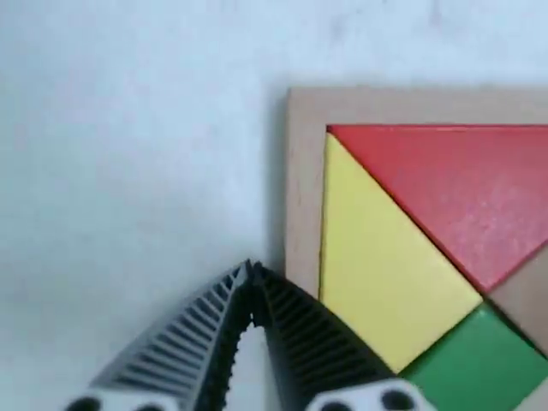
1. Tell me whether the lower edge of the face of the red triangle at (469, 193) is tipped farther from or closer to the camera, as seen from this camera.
Farther
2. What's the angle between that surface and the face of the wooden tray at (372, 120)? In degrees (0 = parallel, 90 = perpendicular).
0 deg
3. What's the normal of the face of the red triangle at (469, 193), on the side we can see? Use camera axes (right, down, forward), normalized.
(0.06, 0.30, -0.95)
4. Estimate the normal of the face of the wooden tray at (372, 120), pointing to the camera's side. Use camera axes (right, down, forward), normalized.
(0.06, 0.30, -0.95)
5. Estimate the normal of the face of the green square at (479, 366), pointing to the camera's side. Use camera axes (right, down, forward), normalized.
(0.05, 0.15, -0.99)
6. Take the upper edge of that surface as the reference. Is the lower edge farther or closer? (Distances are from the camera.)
Farther
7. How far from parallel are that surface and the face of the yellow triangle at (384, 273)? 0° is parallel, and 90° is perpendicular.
8 deg
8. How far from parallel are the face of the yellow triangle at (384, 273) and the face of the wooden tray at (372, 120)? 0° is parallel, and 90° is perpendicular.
4 deg
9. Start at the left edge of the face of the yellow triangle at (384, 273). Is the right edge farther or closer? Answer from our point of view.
Farther
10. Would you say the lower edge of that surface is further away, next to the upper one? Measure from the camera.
Yes
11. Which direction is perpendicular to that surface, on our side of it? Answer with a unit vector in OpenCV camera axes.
(0.12, 0.27, -0.96)
